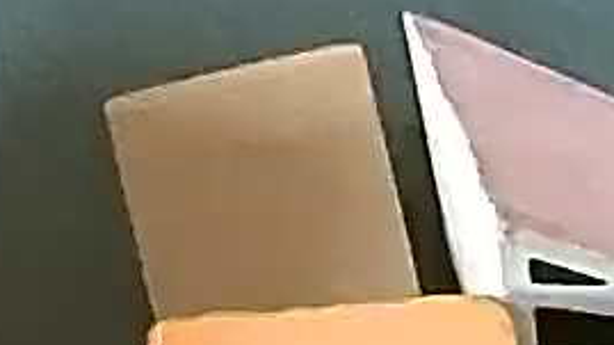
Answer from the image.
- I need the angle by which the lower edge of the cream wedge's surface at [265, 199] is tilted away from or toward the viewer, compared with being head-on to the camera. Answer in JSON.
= {"direction": "none", "degrees": 0}
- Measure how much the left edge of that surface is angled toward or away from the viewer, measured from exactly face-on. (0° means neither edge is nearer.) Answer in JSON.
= {"direction": "away", "degrees": 4}
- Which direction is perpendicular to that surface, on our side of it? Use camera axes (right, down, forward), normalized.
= x=-0.04, y=-0.02, z=-1.00
